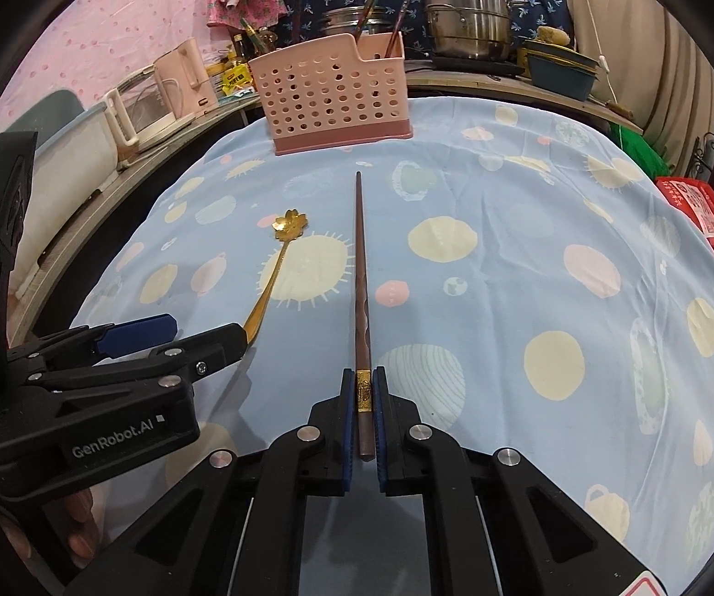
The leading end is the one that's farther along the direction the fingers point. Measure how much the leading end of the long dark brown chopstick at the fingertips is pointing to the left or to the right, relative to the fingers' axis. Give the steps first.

Ends: upper [358, 171]; lower [366, 460]
Axis, lower to upper (right, down, forward): [-0.01, -0.73, 0.68]
Fingers: [0.03, -0.22, 0.97]
Result: Left by 2°

